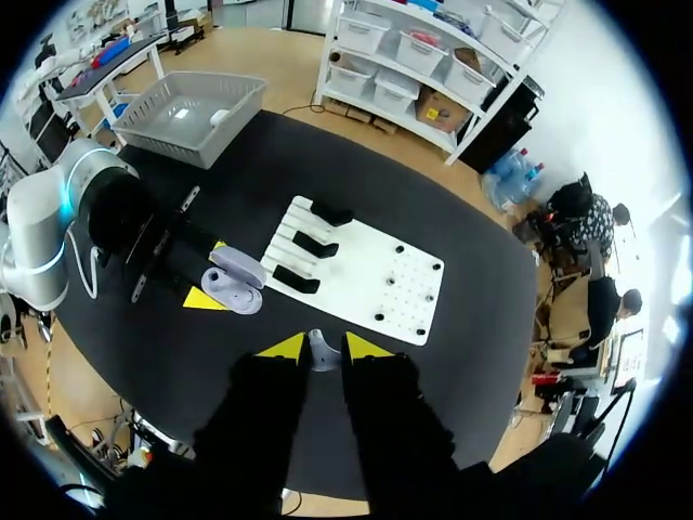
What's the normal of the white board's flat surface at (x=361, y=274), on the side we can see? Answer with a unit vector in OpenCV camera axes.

(0.24, -0.26, -0.94)

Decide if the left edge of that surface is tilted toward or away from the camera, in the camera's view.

toward

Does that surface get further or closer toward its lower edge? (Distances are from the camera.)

closer

